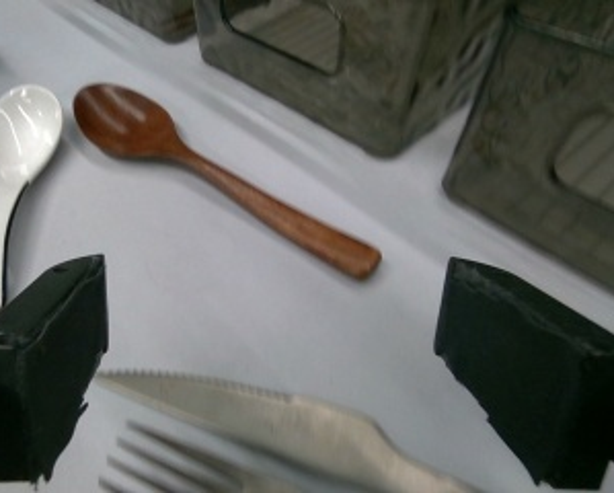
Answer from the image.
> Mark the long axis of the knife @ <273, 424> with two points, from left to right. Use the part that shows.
<98, 370> and <477, 486>
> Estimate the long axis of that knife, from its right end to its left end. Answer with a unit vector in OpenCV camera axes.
x=-0.98, y=-0.18, z=0.12
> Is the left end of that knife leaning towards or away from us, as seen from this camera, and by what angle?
Away by 7 deg.
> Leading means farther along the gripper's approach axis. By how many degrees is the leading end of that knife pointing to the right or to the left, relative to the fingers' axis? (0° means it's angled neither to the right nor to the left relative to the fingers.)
Left by 70 deg.
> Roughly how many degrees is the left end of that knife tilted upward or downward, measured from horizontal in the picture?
Up by 17 deg.
